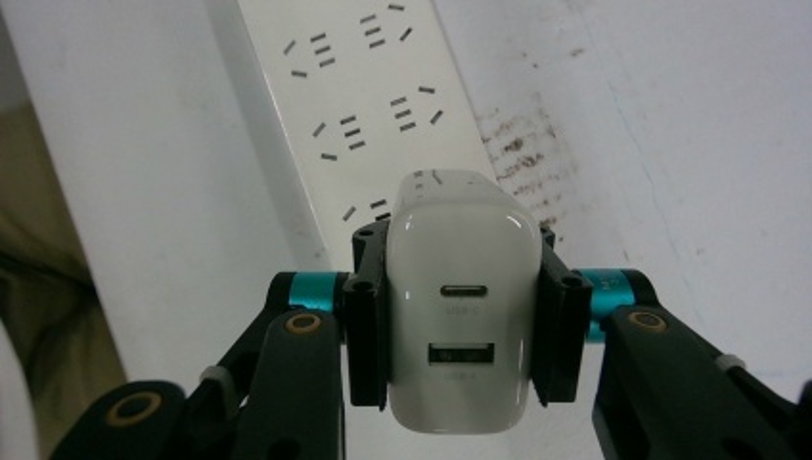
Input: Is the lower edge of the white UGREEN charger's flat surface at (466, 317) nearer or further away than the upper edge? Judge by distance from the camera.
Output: further away
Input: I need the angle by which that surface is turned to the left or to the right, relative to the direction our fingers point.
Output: 0 degrees
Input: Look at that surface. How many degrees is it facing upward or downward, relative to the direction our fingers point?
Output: upward by 5 degrees
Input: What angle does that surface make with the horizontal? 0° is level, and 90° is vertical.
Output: 14 degrees
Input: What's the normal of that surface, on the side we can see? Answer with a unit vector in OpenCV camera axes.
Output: [0.00, 0.20, -0.98]
